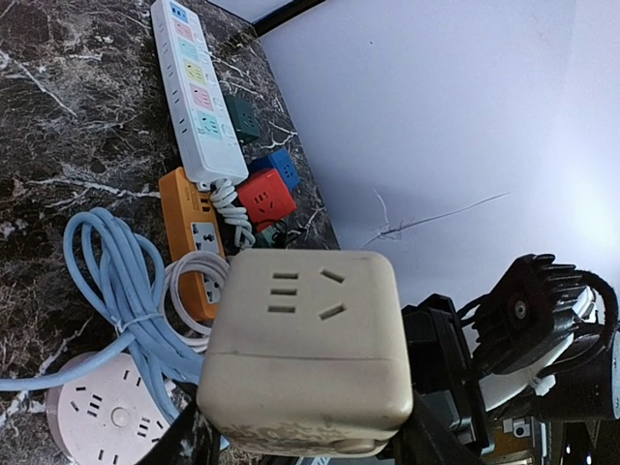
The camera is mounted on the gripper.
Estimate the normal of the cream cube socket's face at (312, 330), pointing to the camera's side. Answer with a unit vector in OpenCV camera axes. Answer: [0.00, -0.82, -0.57]
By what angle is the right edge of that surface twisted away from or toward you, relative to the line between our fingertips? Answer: 0°
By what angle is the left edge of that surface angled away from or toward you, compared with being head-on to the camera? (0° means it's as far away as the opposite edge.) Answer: 0°
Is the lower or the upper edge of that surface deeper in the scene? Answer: upper
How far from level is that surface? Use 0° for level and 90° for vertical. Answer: 62°
